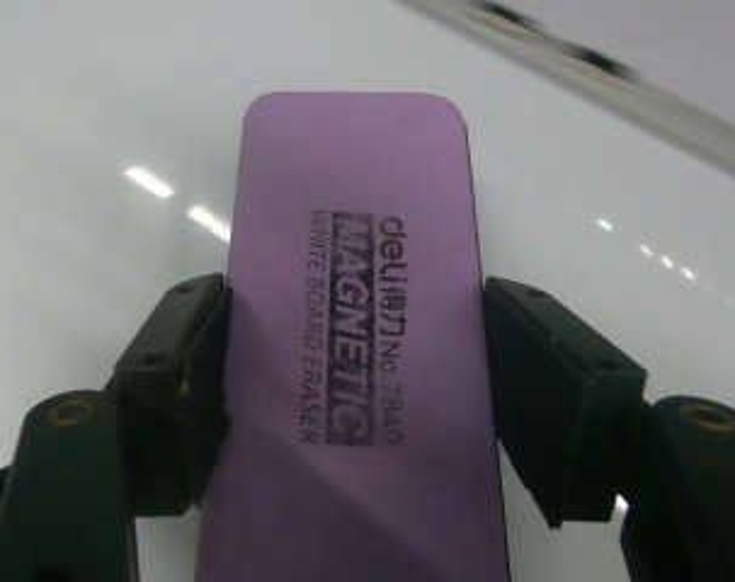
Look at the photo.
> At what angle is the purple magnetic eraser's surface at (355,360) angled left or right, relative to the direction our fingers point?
Left by 4°.
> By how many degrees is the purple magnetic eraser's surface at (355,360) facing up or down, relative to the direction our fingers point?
Up by 39°.
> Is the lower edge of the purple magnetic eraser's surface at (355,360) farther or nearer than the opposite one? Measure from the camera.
Nearer.
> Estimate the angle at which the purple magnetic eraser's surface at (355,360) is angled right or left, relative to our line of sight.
Right by 3°.
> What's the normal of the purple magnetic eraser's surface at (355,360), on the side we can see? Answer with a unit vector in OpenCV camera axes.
[0.08, -0.36, -0.93]
